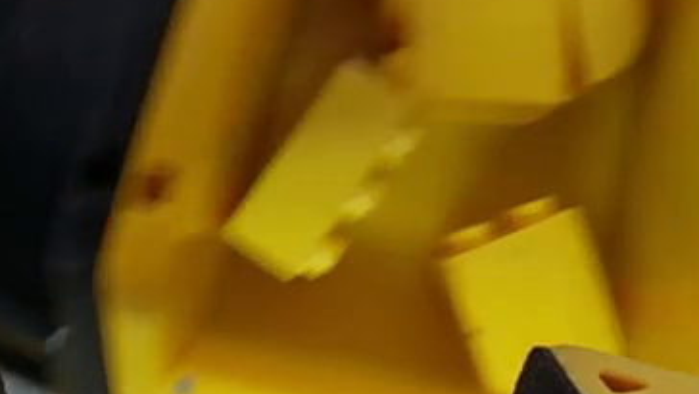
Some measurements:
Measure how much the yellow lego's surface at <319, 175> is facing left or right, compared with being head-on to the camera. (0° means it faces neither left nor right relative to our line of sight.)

Right by 5 deg

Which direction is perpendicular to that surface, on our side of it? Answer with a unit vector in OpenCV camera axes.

(0.12, -0.01, -0.99)

